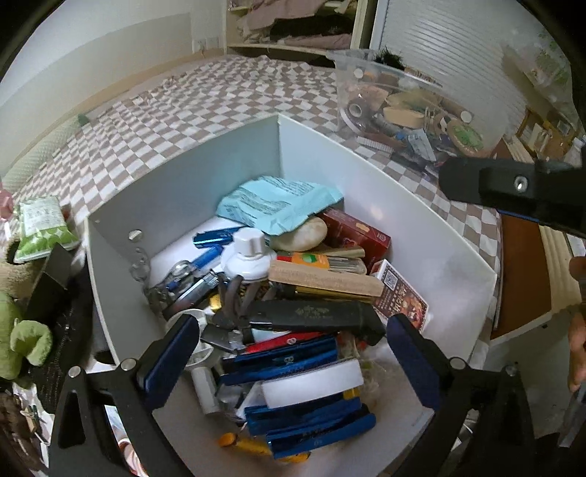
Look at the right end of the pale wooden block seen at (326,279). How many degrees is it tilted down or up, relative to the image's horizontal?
10 deg down

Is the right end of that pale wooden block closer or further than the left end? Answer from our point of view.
further

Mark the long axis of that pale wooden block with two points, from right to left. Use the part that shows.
(383,289) and (269,269)

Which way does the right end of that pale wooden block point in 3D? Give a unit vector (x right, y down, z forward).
(0.97, 0.20, 0.12)

